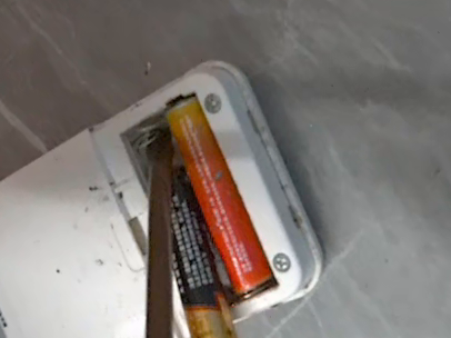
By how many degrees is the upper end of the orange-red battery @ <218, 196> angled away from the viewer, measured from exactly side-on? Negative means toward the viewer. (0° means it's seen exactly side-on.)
5
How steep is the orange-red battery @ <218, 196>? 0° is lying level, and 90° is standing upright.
2 deg.
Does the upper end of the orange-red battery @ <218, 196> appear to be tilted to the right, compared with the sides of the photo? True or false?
False.
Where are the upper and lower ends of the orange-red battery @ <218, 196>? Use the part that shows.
<178, 101> and <257, 291>
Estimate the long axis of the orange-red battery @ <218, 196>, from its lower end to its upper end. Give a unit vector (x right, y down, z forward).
(-0.41, -0.91, 0.11)
